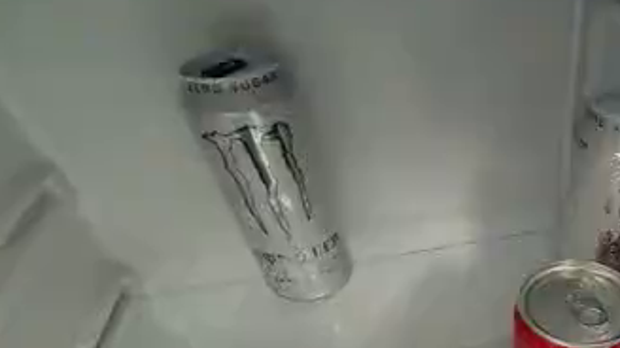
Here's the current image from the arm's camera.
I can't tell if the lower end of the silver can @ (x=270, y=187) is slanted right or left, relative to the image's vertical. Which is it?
Right
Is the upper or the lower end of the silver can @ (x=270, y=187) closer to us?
Upper
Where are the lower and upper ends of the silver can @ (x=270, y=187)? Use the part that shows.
(x=318, y=298) and (x=213, y=51)
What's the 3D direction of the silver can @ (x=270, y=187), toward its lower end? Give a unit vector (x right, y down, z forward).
x=0.25, y=0.86, z=0.45
